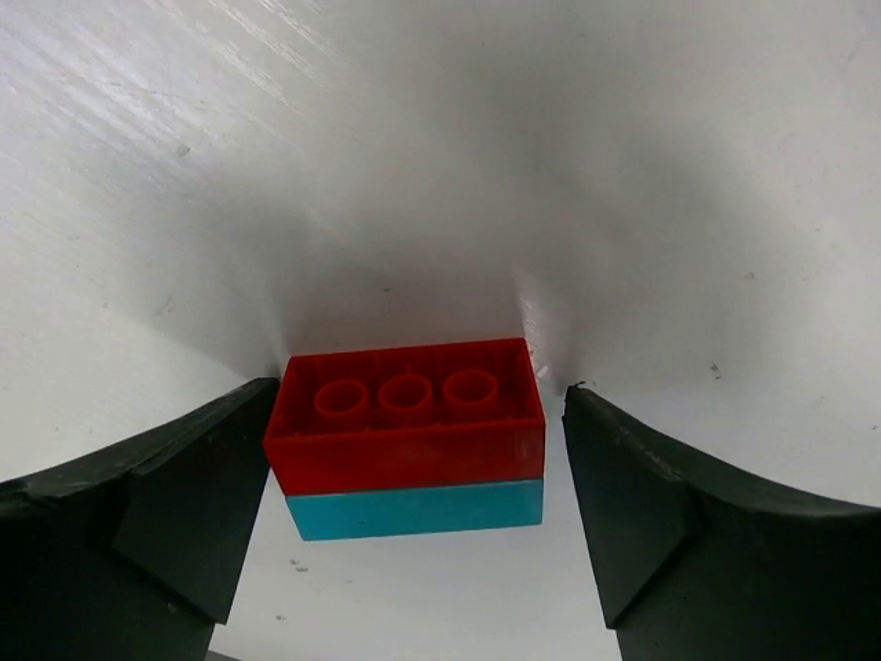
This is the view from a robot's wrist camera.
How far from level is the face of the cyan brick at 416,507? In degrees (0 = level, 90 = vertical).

1°

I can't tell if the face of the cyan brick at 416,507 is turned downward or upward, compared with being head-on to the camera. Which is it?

Down

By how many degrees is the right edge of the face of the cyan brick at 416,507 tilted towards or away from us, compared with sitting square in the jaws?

Away by 2°

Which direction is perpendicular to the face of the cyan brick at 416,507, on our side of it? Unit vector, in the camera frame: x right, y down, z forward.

x=0.02, y=0.58, z=-0.81

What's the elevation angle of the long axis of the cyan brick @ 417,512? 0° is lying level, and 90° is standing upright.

0°

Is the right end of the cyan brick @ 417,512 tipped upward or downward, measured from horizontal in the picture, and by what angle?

Up by 4°

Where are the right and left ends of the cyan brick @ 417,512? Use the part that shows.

545,503 and 285,522

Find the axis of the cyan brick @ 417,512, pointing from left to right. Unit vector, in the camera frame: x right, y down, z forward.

x=1.00, y=-0.08, z=-0.03

